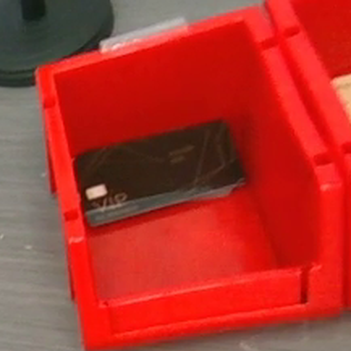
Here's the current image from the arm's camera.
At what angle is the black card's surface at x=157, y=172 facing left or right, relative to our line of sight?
left by 1 deg

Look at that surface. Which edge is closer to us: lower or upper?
lower

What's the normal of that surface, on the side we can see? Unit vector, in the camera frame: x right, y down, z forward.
[0.01, -0.65, -0.76]

